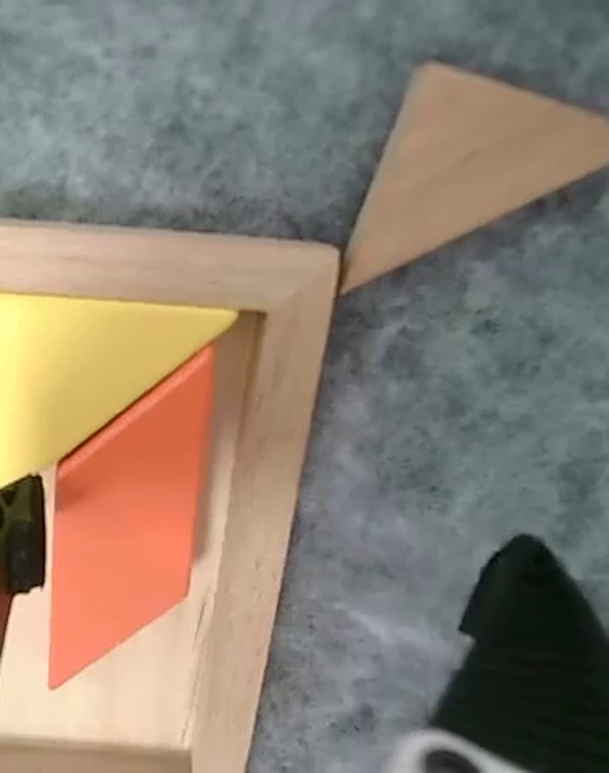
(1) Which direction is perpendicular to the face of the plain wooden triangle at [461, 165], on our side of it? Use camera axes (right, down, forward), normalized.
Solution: (0.21, 0.34, -0.92)
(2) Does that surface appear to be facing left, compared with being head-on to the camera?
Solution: no
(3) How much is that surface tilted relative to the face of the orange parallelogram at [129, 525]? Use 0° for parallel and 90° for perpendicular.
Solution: 3°
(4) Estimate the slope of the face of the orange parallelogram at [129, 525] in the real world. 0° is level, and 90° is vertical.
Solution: 2°
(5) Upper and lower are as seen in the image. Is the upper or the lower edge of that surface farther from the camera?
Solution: the lower edge
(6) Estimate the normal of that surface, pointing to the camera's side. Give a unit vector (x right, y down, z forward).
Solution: (0.23, 0.38, -0.90)
